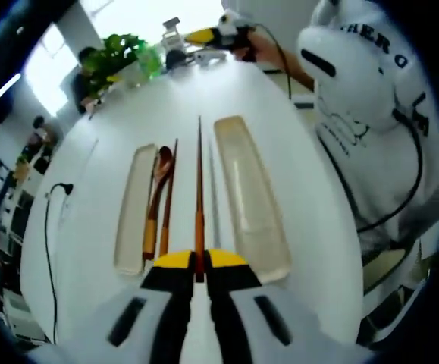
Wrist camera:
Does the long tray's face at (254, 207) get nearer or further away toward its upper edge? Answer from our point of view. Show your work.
Normal (right, down, forward): (-0.21, -0.51, -0.83)
Result: further away
